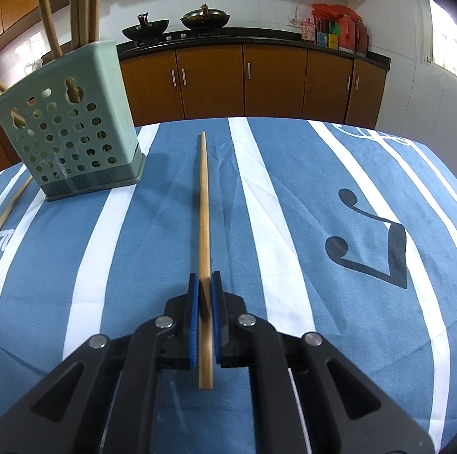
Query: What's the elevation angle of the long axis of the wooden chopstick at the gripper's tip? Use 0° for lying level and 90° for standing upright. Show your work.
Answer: Ends: upper (203, 132); lower (205, 389)
Axis, lower to upper (right, down, forward): (-0.08, -0.76, 0.65)
Up: (0.01, -0.64, -0.77)
Result: 1 degree
